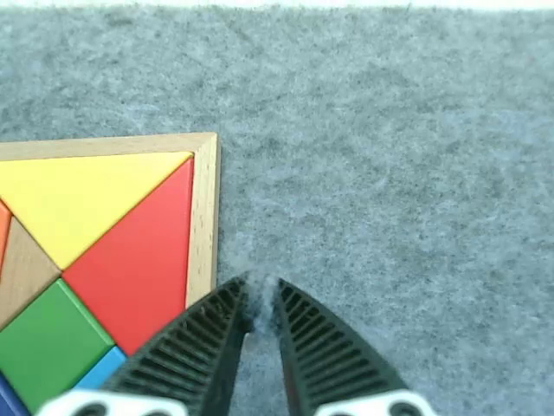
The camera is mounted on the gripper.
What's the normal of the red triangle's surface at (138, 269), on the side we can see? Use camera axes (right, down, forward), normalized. [-0.05, -0.33, -0.94]
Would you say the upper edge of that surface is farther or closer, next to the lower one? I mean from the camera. Farther
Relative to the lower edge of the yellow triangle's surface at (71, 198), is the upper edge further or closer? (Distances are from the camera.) Further
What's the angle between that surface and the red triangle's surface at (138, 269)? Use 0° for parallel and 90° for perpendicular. 1°
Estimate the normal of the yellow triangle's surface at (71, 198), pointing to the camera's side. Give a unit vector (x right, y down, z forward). [-0.06, -0.34, -0.94]
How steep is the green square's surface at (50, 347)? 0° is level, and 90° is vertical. 0°
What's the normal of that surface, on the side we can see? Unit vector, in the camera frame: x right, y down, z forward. [-0.07, -0.32, -0.94]
